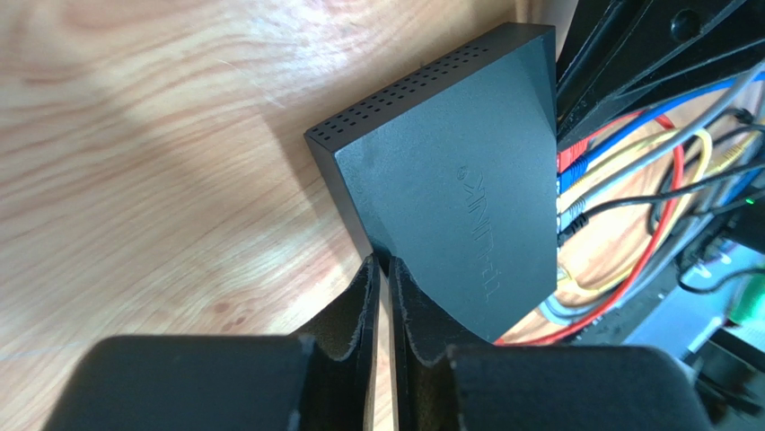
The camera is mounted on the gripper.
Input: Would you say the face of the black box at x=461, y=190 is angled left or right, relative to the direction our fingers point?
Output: Right.
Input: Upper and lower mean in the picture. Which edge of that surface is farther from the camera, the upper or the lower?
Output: Lower.
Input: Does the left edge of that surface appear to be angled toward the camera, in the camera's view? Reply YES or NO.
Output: YES
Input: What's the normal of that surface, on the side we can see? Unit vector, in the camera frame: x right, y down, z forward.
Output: x=0.50, y=0.41, z=-0.77
